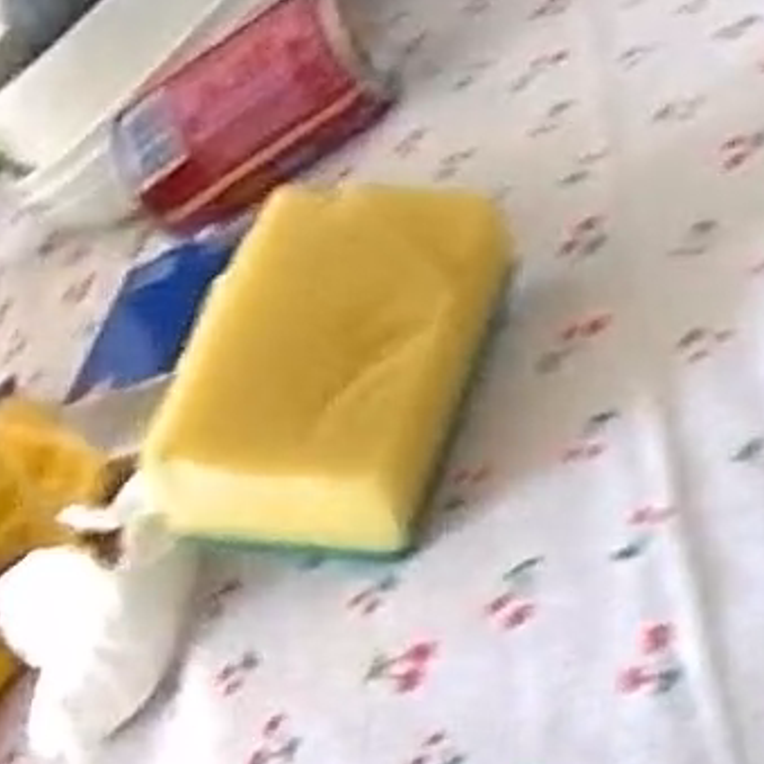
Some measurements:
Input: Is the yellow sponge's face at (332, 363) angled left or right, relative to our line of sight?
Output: Left.
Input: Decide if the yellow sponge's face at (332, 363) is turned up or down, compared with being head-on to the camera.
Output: Up.
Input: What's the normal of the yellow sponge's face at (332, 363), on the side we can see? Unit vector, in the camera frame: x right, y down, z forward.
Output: x=-0.24, y=-0.61, z=-0.76
